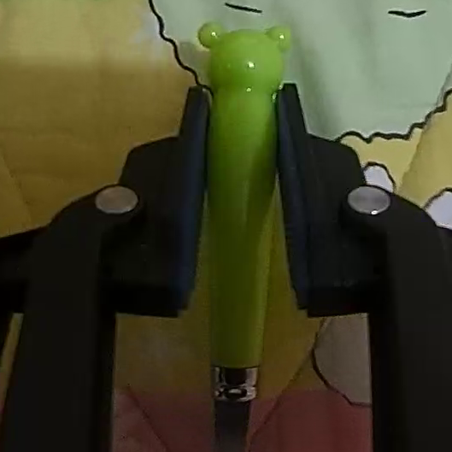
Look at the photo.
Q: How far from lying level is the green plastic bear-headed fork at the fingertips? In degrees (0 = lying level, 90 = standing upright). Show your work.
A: Ends: lower (236, 392); upper (246, 24)
Axis, upper to lower (right, down, forward): x=-0.03, y=0.97, z=0.23
Up: x=-0.08, y=-0.15, z=-0.99
Result: 22°
